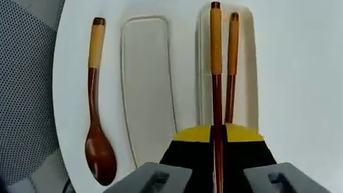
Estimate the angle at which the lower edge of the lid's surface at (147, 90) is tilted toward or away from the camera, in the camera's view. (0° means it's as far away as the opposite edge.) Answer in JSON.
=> {"direction": "away", "degrees": 2}
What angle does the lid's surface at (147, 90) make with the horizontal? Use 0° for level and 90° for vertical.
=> 0 degrees
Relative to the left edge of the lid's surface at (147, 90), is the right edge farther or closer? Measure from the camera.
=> closer
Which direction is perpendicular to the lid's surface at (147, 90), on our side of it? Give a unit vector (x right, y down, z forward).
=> x=-0.10, y=0.08, z=-0.99
